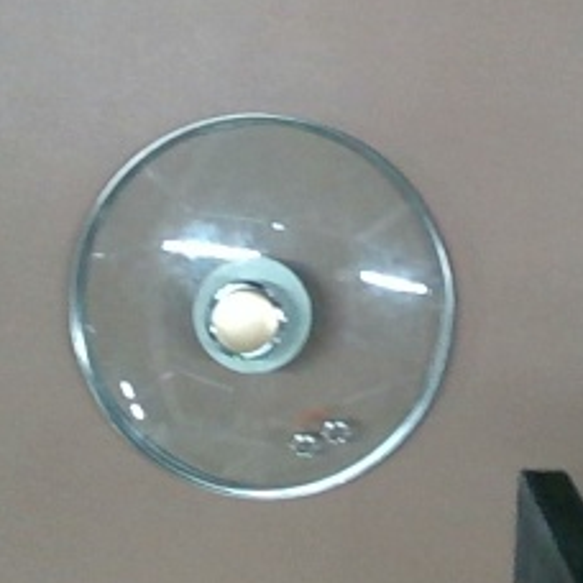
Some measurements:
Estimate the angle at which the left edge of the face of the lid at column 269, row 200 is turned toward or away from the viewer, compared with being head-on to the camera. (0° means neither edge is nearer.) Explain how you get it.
Normal (right, down, forward): (-0.11, 0.13, -0.99)
Result: away from the viewer by 8 degrees

